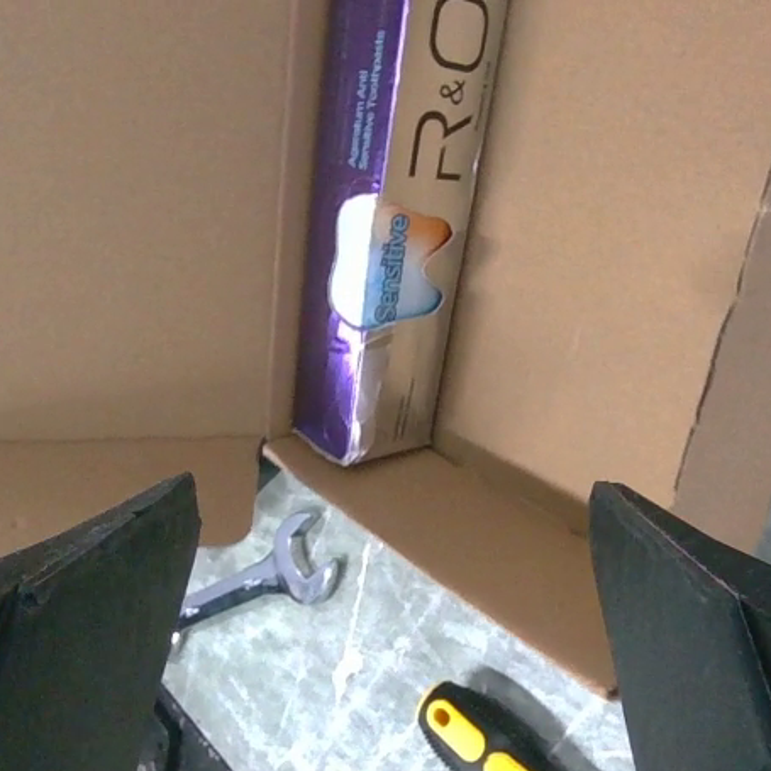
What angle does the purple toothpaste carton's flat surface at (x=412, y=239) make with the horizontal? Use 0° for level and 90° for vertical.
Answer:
82 degrees
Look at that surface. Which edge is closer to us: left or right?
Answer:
left
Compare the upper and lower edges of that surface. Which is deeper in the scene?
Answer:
lower
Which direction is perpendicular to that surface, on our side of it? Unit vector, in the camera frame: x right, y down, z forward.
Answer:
x=0.53, y=0.33, z=-0.78
